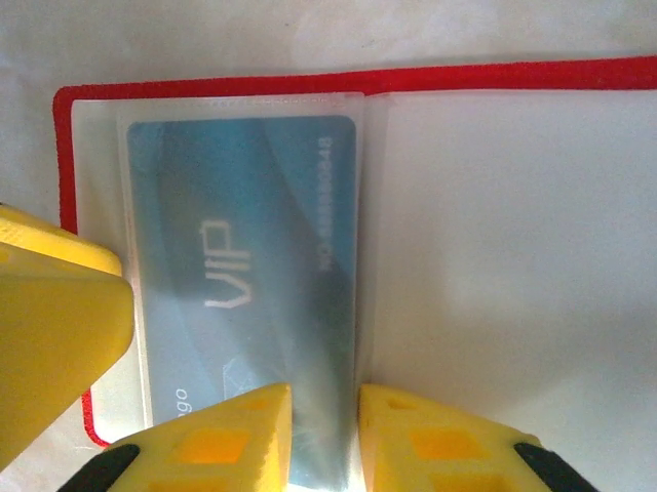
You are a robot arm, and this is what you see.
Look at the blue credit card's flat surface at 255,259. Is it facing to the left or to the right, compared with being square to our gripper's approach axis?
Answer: left
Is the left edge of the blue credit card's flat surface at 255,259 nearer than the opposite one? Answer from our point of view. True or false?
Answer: false
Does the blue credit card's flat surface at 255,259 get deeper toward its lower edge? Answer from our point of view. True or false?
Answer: true
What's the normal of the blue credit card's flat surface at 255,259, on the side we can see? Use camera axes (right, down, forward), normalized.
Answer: [-0.29, 0.13, -0.95]
